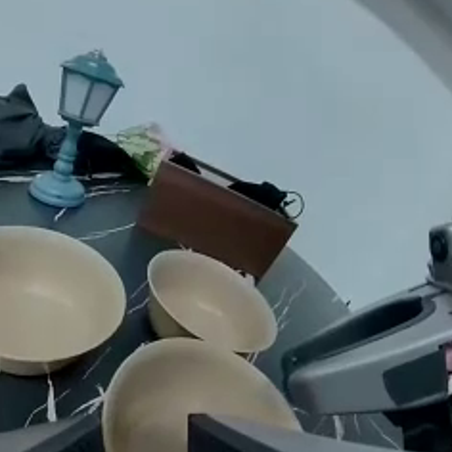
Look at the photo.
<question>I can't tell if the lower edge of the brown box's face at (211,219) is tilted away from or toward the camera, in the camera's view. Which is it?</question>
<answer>Away.</answer>
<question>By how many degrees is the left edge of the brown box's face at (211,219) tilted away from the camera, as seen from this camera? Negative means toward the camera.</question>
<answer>-3</answer>
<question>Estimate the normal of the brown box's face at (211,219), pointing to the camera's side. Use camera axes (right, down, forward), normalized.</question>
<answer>[0.09, 0.37, -0.93]</answer>
